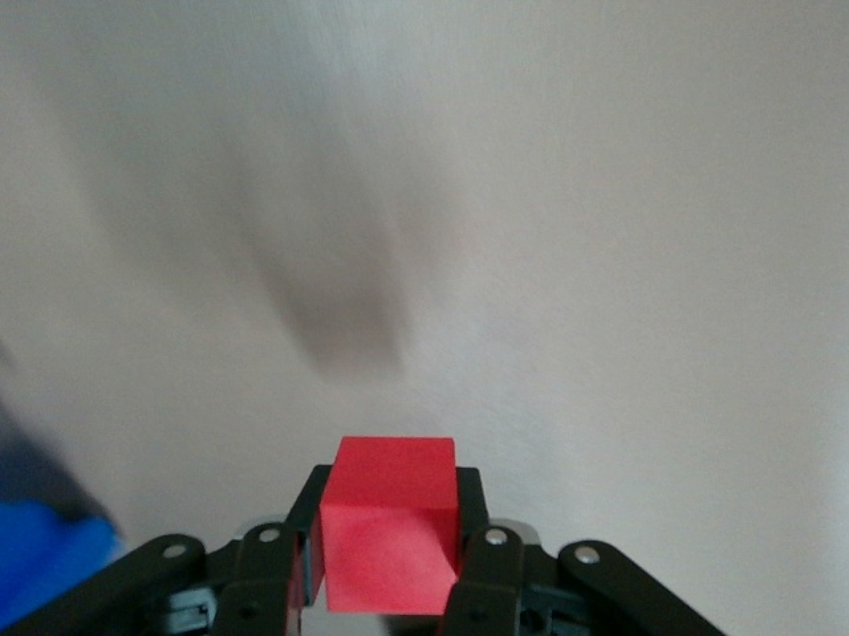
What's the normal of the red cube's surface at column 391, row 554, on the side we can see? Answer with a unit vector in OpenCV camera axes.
[-0.02, 0.24, -0.97]

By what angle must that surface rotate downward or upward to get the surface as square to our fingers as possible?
Turn it 10 degrees up

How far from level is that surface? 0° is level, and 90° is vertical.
5 degrees

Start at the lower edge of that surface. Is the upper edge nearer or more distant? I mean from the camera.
Nearer

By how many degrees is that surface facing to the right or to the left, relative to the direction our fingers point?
1 degree left

